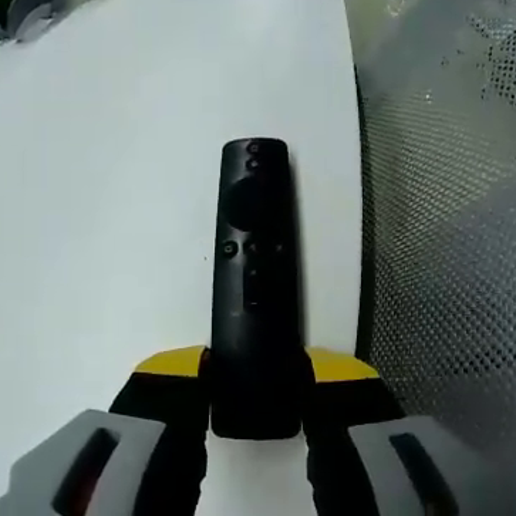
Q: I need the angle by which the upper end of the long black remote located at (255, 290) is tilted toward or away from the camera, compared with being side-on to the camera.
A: Away by 16 degrees.
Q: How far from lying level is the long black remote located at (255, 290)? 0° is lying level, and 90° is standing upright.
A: 1 degree.
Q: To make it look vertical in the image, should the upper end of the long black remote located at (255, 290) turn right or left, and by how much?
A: Turn it right by 1 degree.
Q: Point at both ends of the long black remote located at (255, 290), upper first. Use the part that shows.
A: (253, 138) and (258, 439)
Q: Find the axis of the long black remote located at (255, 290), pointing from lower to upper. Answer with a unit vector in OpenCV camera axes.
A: [-0.02, -0.95, 0.31]
